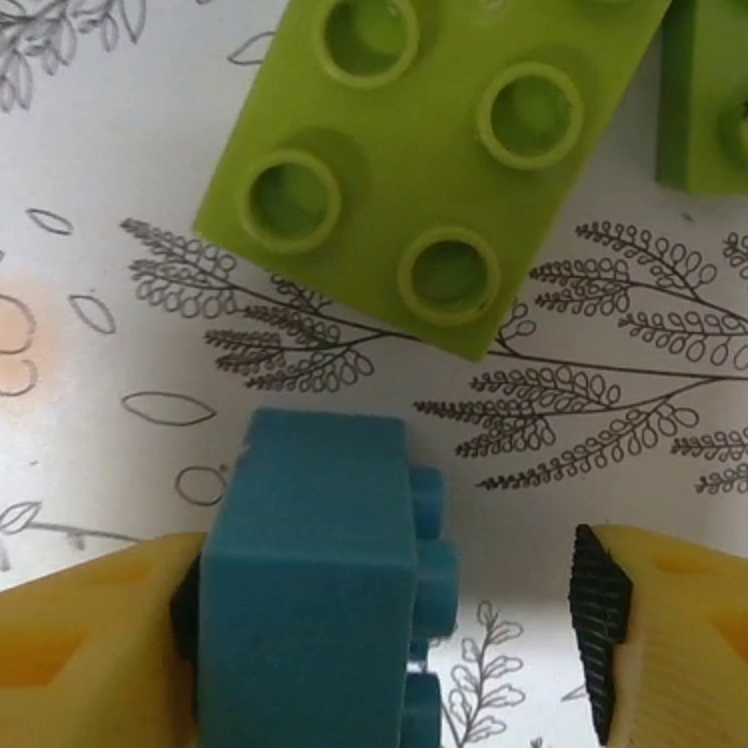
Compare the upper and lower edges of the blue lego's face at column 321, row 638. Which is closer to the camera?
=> upper
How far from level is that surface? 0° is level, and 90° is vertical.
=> 2°
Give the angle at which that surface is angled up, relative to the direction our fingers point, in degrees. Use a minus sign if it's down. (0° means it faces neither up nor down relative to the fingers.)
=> 12
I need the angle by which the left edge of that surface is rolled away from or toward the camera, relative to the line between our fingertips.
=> 1° away
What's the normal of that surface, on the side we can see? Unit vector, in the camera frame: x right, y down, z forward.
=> x=-0.03, y=0.35, z=-0.94
